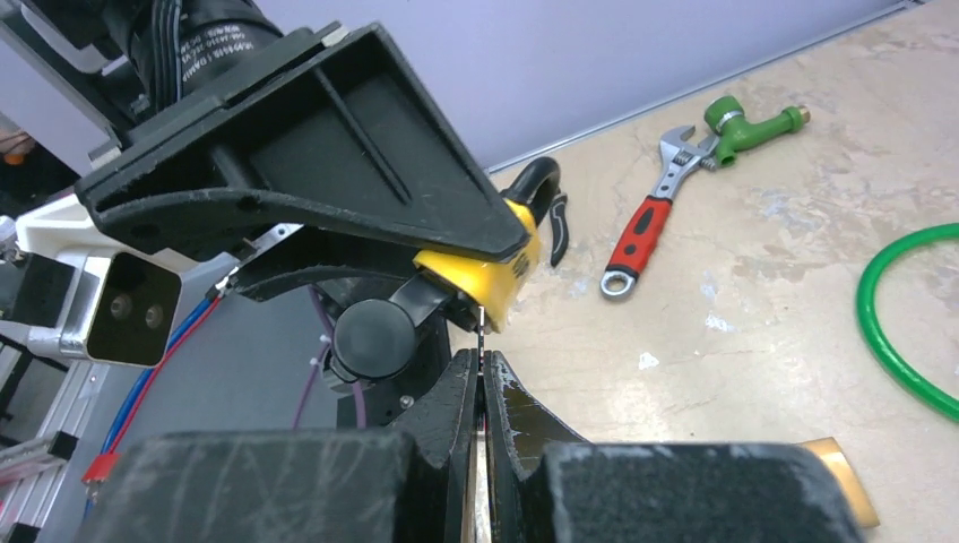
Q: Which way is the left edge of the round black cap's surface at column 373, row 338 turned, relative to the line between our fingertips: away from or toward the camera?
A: Toward.
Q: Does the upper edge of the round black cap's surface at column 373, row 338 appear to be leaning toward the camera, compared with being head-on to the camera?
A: No.
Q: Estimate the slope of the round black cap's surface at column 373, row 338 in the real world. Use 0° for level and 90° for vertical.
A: 40 degrees.
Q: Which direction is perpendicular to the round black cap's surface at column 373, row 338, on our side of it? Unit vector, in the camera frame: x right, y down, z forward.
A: x=0.22, y=-0.28, z=-0.94
